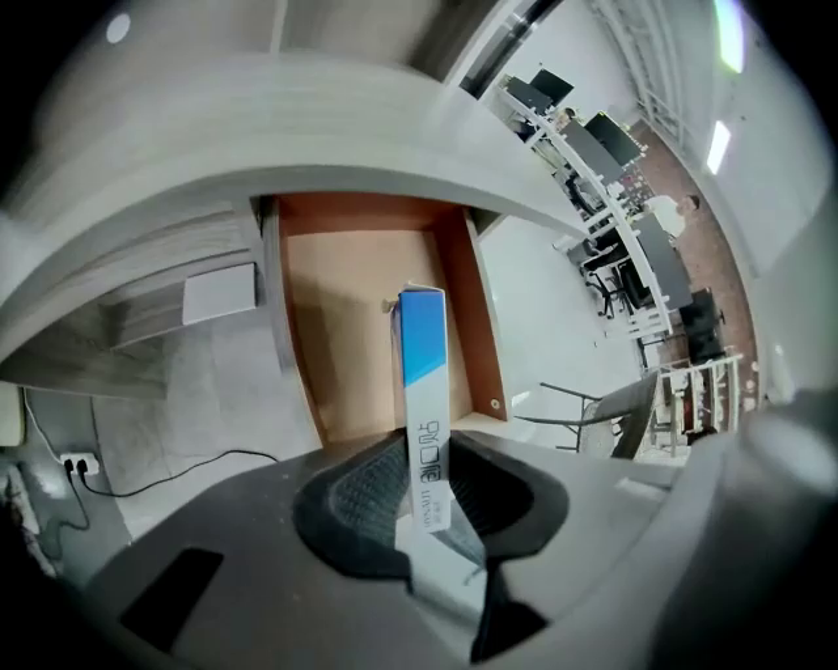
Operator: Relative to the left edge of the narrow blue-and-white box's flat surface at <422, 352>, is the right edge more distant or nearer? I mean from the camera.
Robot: More distant
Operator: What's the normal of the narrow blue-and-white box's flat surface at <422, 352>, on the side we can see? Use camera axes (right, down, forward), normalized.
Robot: [0.14, -0.03, -0.99]
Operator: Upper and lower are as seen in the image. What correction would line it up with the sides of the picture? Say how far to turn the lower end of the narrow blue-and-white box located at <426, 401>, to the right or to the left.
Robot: Turn it 3° left
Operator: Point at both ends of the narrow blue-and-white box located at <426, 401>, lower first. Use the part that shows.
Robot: <433, 531> and <419, 285>
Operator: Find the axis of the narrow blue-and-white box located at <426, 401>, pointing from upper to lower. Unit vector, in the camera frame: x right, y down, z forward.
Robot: [0.05, 1.00, 0.02]
